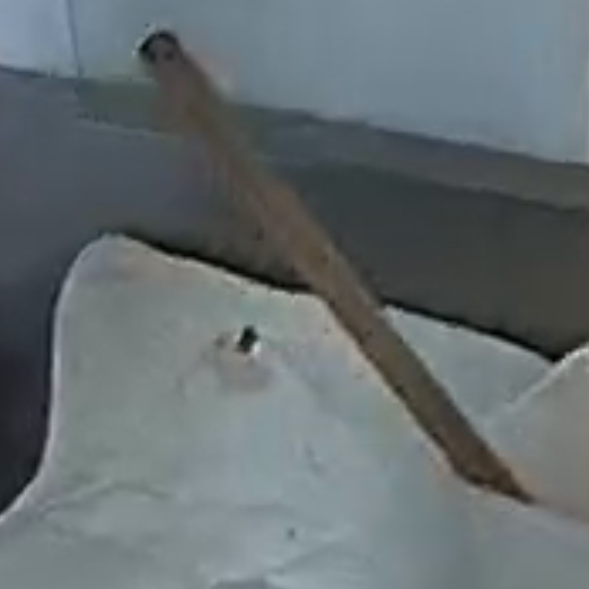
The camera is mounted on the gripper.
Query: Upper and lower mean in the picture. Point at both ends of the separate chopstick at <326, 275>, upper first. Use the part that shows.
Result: <147, 38> and <513, 507>
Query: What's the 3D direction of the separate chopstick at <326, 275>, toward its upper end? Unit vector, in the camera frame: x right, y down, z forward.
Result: [-0.62, -0.74, -0.27]
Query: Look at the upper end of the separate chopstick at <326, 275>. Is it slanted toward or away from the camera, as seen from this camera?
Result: toward the camera
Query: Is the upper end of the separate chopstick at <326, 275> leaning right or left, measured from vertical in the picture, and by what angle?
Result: 38° left
